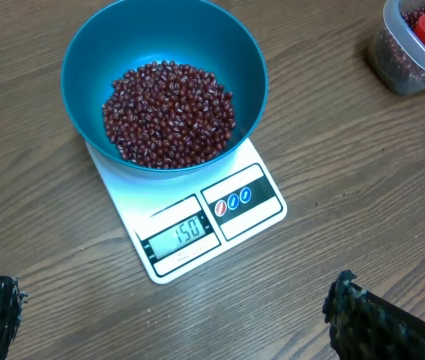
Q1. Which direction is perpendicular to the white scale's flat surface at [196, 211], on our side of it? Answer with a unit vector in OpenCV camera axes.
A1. x=0.19, y=-0.20, z=-0.96

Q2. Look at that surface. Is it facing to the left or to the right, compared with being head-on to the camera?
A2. right

